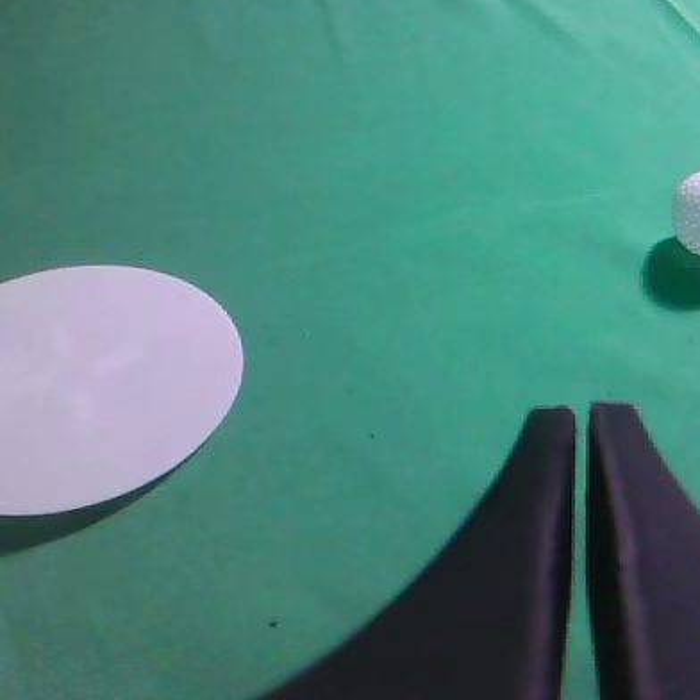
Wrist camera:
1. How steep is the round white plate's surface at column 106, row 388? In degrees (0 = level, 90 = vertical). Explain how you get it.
Normal (right, down, forward): [-0.03, -0.66, -0.75]
Up: [-0.14, -0.67, -0.73]
Result: 7 degrees.
